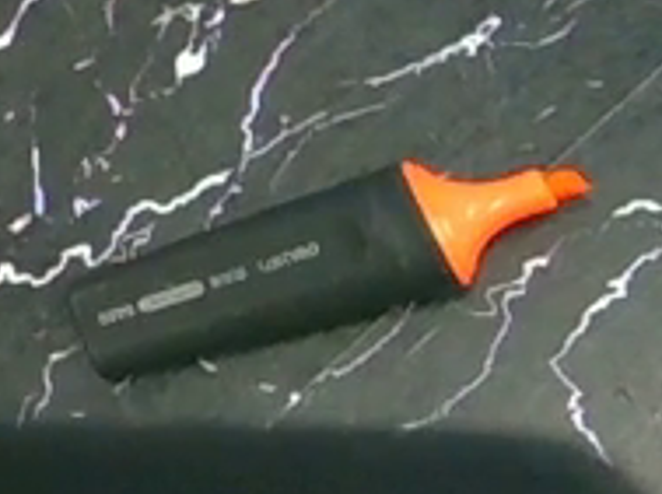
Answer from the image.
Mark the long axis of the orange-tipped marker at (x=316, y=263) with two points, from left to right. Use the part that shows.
(x=80, y=338) and (x=587, y=178)
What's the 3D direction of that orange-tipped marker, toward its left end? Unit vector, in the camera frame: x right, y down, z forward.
(-0.92, 0.37, 0.10)
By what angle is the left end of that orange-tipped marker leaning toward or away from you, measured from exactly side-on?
7° away from me
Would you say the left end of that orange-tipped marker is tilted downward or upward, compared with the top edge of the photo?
downward
